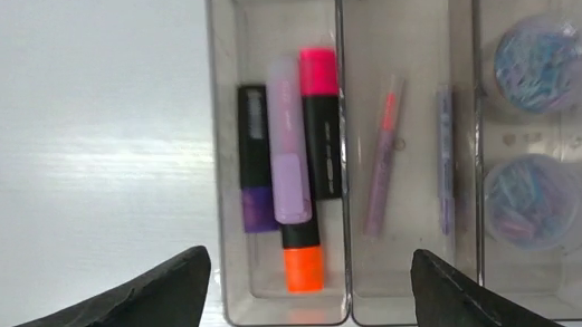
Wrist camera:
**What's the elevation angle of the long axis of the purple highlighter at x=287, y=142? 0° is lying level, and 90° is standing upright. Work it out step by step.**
Ends: upper x=281, y=56; lower x=293, y=224
Axis, lower to upper (right, down, forward): [-0.07, -0.98, 0.20]
Up: [-0.13, -0.03, -0.99]
Result: 9 degrees.

